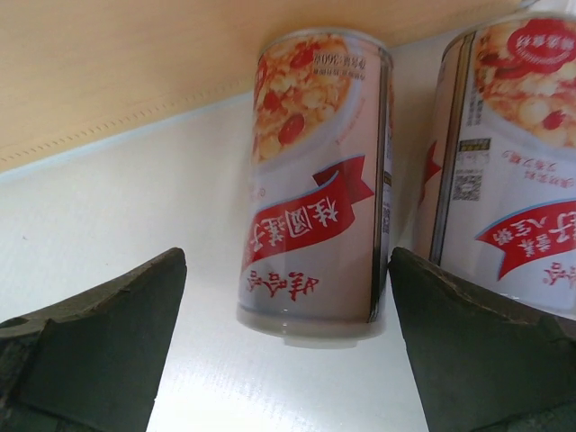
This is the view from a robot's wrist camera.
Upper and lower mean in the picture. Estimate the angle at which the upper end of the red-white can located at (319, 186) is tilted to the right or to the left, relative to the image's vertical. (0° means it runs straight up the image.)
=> 4 deg to the right
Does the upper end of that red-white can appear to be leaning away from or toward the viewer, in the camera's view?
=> away from the viewer
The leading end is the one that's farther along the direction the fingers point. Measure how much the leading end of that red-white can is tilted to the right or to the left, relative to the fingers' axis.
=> 5 deg to the right
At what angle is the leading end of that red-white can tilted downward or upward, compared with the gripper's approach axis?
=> 34 deg upward
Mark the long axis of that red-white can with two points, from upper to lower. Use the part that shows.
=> (329, 28) and (309, 335)
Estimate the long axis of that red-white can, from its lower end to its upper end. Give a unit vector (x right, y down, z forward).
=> (0.07, -0.99, 0.08)
